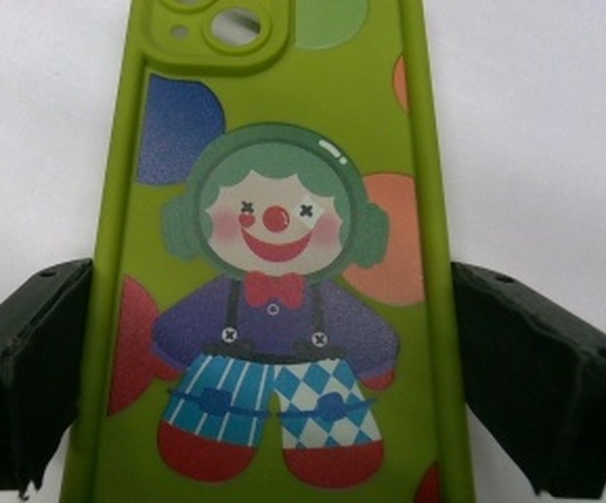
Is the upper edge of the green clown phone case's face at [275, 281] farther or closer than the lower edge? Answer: farther
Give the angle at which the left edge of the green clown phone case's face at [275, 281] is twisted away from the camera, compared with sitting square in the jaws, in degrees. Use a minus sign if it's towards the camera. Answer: 3
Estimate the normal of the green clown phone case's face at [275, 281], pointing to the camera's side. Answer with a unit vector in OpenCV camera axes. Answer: x=0.13, y=-0.27, z=-0.95
